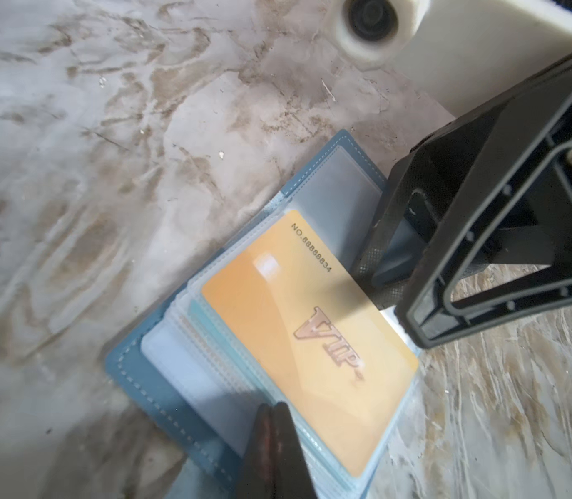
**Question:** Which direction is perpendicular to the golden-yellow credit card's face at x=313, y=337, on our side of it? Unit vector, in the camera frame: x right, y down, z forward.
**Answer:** (0.39, -0.34, -0.86)

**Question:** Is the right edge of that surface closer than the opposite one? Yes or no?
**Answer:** No

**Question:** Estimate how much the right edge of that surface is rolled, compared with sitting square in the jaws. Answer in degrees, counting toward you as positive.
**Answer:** -19

